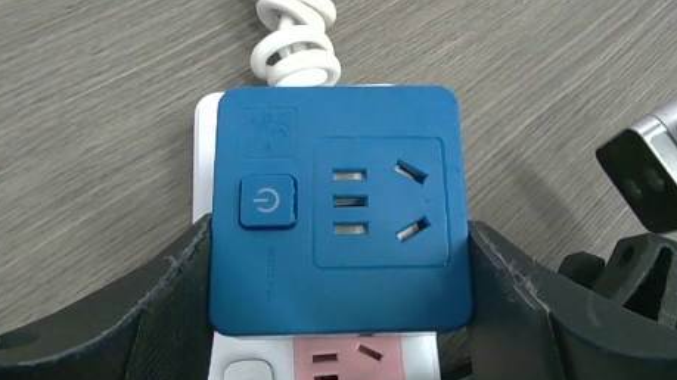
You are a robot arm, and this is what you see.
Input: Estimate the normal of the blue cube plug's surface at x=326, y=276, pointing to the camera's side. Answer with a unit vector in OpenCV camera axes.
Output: x=0.01, y=-0.23, z=-0.97
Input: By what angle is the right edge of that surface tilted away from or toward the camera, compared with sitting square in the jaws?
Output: 2° away from the camera
